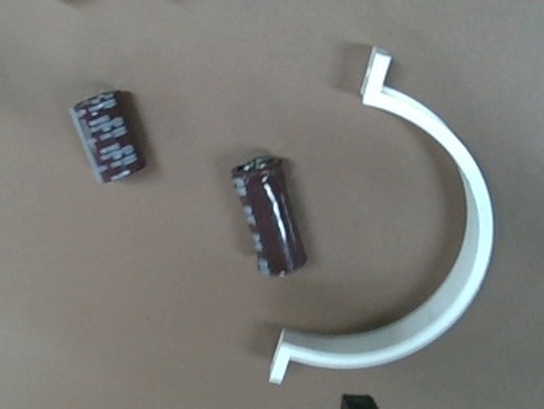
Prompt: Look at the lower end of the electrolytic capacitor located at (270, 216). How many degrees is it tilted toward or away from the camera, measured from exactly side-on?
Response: 12 deg away

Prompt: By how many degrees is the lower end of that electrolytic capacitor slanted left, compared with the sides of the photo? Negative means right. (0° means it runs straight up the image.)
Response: -17

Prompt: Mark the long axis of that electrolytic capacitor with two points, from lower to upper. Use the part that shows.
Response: (287, 274) and (252, 159)

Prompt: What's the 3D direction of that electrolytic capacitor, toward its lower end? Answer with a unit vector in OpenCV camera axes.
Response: x=0.29, y=0.94, z=0.19

